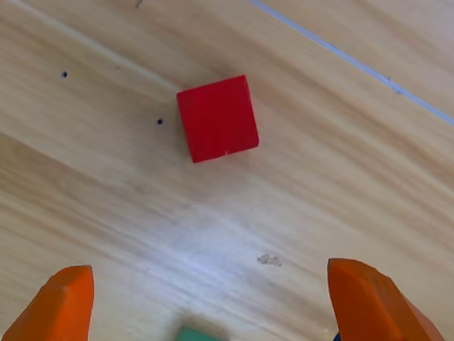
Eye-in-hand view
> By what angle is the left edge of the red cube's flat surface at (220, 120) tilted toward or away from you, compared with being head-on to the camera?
Toward me by 5°.
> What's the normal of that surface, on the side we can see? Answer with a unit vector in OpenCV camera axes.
[0.10, 0.08, -0.99]
